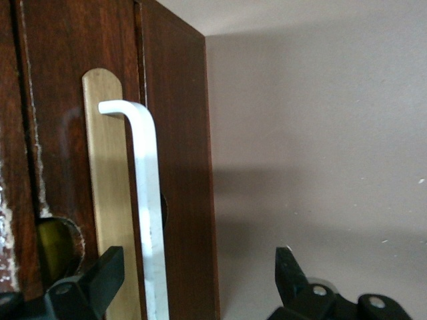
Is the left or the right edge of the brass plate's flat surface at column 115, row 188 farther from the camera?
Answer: Right.
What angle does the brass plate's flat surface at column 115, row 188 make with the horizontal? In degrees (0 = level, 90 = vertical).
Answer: 85°.
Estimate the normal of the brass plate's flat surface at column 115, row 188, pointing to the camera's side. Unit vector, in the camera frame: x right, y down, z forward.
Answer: (0.85, -0.08, -0.53)
